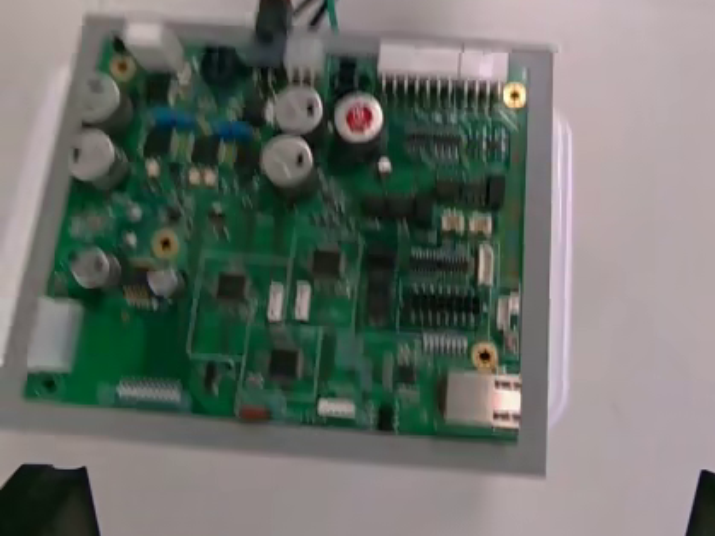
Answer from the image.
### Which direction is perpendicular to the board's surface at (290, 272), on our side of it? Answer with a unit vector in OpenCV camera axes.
(-0.07, -0.12, -0.99)

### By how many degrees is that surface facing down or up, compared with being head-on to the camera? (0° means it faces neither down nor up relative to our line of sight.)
up by 7 degrees

